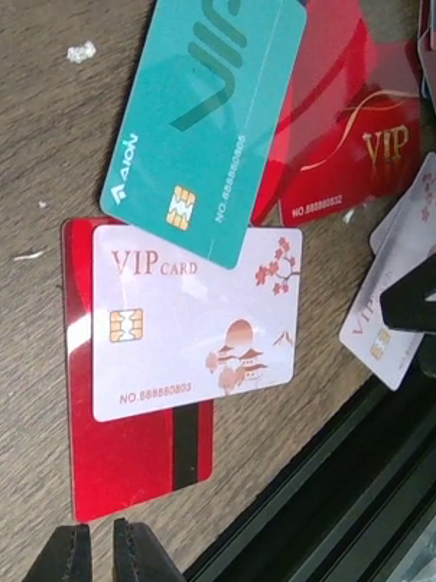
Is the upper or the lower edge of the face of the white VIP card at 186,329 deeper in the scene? The lower edge
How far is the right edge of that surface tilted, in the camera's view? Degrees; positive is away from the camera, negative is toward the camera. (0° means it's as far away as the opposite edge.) 42
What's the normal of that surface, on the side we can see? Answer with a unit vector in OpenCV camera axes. (0.71, 0.09, -0.70)
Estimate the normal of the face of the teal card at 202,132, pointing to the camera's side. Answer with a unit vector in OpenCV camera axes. (0.70, 0.08, -0.71)
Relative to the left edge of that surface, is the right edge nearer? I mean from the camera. No
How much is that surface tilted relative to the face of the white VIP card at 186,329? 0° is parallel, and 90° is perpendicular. 1°
